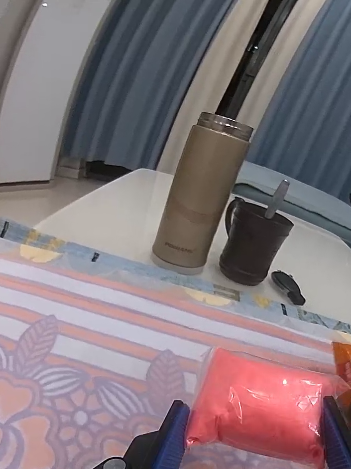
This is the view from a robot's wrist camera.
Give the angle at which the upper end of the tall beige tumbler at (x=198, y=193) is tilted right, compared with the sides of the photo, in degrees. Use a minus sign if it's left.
18
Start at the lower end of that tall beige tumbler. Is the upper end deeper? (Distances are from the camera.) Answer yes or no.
No.
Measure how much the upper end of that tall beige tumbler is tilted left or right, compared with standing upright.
1° left.
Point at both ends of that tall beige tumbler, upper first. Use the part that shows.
(x=226, y=117) and (x=175, y=271)
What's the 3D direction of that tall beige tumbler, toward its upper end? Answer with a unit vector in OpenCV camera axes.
x=0.24, y=-0.91, z=-0.34
